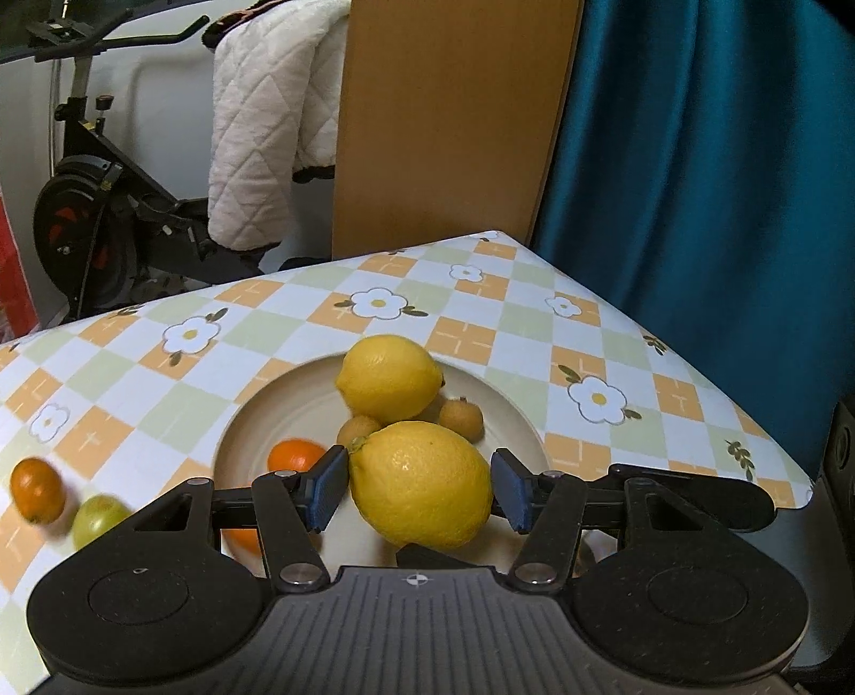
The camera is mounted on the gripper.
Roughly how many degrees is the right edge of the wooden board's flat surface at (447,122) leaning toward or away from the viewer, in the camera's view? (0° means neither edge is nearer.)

Away by 6 degrees.

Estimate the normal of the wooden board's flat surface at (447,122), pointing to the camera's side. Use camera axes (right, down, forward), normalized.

(0.05, 0.64, -0.77)

